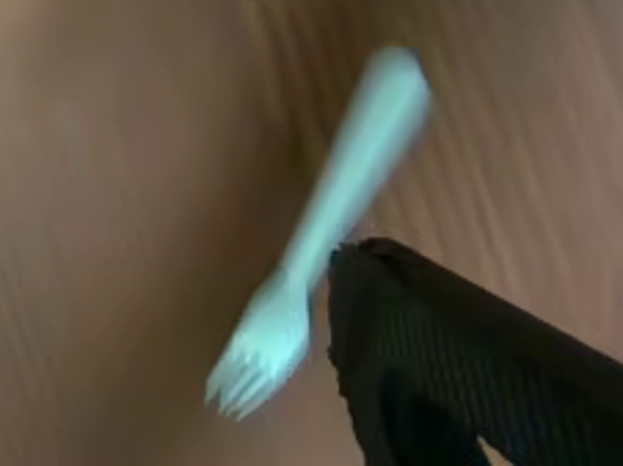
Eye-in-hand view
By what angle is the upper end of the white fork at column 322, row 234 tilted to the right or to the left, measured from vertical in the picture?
26 deg right
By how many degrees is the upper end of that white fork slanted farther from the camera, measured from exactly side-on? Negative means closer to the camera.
1
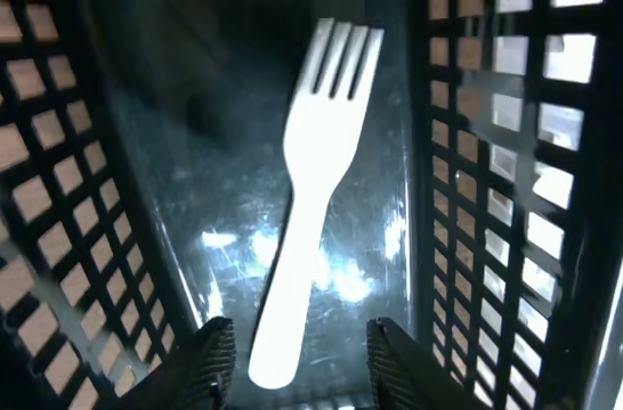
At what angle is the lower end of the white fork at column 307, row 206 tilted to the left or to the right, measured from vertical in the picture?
11 deg left
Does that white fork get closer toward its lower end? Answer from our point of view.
no
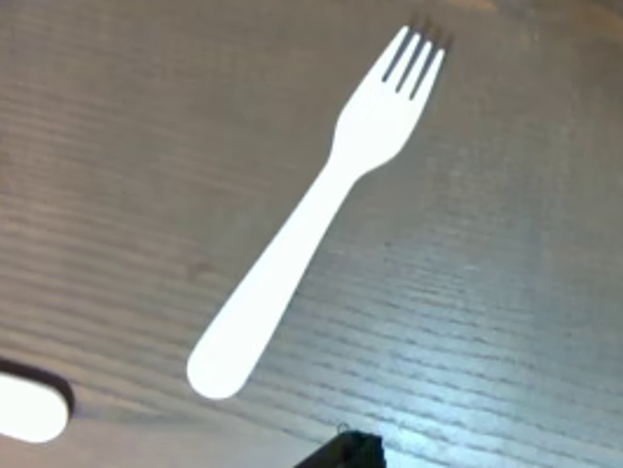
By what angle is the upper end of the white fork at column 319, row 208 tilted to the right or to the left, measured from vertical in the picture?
33 deg right
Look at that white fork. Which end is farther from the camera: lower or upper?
lower
